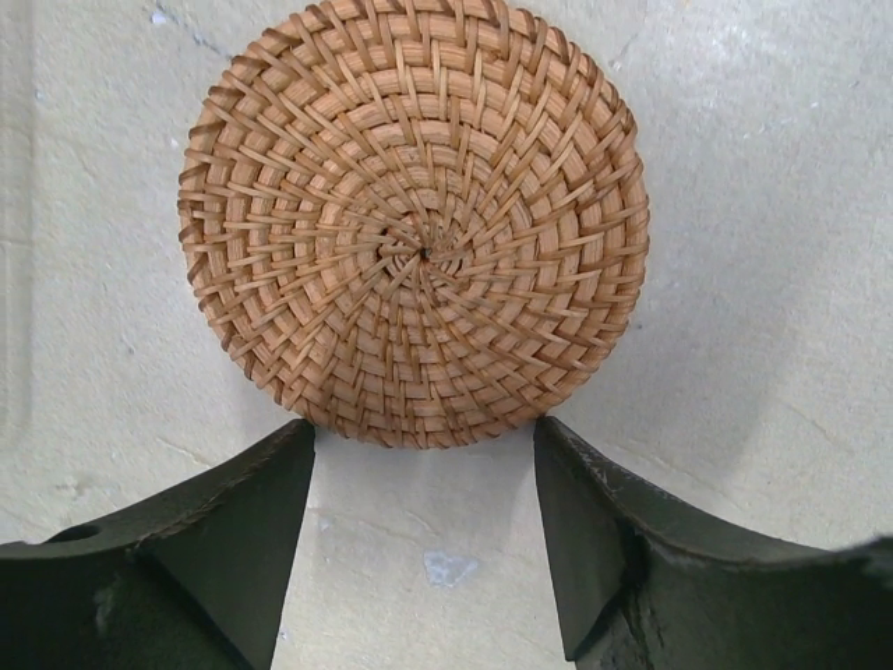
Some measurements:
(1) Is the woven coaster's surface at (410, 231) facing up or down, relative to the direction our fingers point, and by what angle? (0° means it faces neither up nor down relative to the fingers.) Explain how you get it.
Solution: Normal (right, down, forward): (-0.03, 0.33, -0.94)
Fingers: (0.00, -0.73, 0.68)
Result: 28 degrees up
